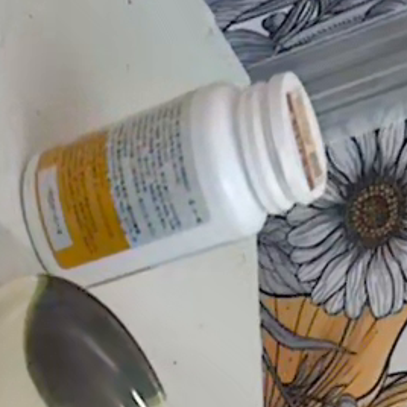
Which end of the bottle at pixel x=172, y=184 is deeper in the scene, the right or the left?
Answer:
left
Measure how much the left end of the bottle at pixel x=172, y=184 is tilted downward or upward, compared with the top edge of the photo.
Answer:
down by 22 degrees
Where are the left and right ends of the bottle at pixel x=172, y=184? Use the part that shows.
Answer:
x=30, y=241 and x=318, y=124
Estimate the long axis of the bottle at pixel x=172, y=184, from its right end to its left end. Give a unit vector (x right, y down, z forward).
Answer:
[-0.90, 0.30, 0.30]
